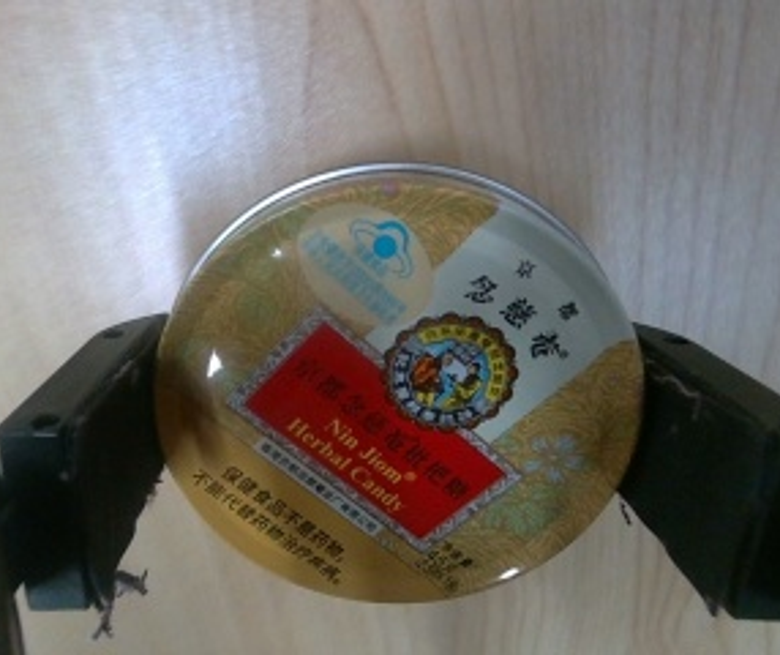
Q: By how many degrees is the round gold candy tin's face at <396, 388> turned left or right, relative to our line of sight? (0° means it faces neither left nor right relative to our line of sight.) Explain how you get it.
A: Normal (right, down, forward): x=0.04, y=0.34, z=-0.94
Result: 3° right
